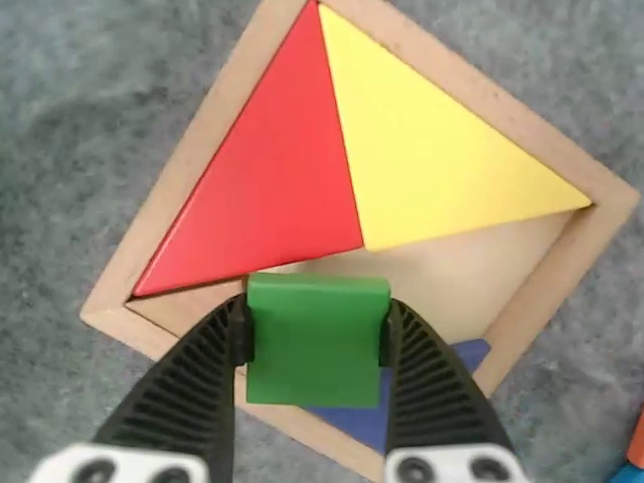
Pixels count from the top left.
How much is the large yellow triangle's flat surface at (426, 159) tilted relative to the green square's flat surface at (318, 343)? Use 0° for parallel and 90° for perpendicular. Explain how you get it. Normal (right, down, forward): x=0.05, y=0.18, z=-0.98
Other normal: x=-0.03, y=0.23, z=-0.97
Result: 6°
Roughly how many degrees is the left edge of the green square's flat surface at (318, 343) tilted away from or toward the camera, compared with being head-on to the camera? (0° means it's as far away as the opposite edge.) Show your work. Normal (right, down, forward): x=-0.03, y=0.23, z=-0.97
Result: 2° away from the camera
